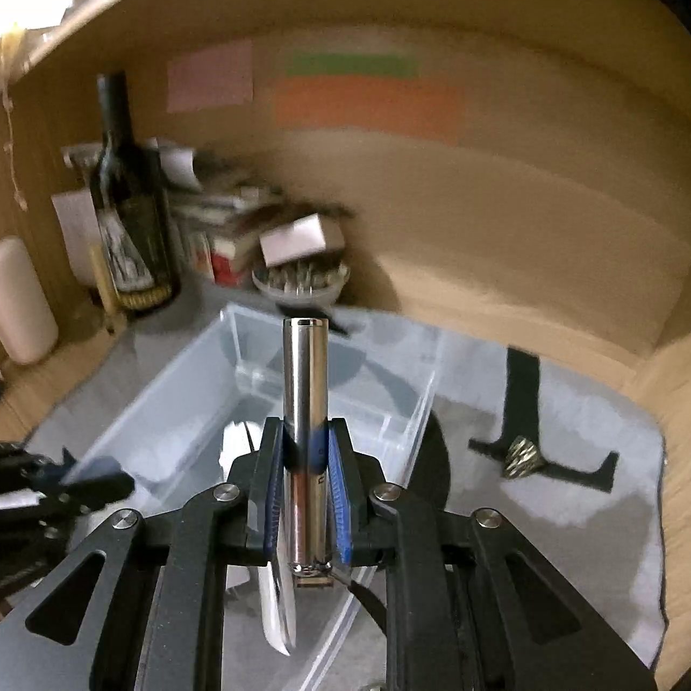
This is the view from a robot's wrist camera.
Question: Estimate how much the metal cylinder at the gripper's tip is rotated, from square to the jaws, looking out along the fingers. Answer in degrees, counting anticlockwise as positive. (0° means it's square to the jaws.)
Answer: 1

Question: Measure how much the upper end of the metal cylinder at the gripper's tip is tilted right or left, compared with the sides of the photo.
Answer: 0 degrees.

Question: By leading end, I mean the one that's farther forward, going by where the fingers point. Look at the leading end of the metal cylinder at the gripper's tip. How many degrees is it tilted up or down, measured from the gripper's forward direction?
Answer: 73 degrees up.

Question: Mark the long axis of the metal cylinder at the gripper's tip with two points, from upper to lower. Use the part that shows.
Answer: (305,318) and (307,575)

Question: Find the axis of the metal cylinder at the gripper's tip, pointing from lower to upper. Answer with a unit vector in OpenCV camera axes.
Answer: x=-0.01, y=-1.00, z=0.05

